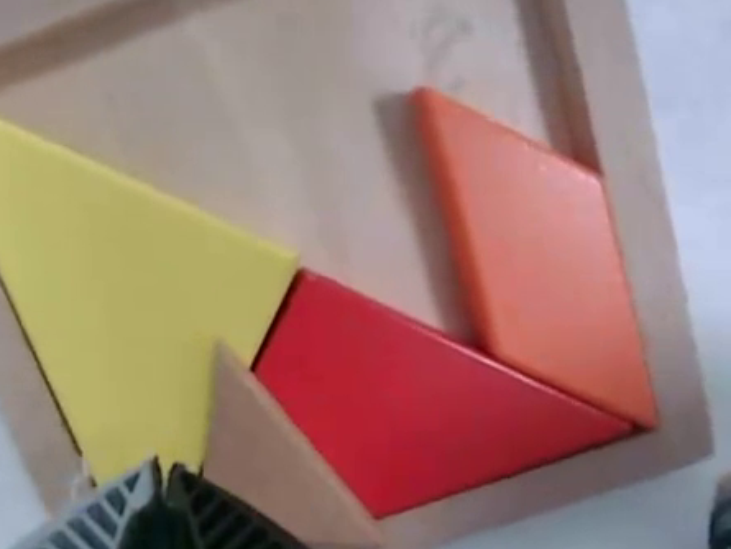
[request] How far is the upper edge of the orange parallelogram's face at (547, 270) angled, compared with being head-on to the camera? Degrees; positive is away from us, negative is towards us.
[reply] -8
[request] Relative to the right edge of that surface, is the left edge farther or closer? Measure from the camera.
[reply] Closer
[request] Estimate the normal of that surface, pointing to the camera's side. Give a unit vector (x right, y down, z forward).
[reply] [0.27, 0.11, -0.96]
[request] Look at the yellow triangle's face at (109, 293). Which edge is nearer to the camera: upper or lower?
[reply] Upper
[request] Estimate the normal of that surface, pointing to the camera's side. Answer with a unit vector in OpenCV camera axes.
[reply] [0.21, 0.13, -0.97]
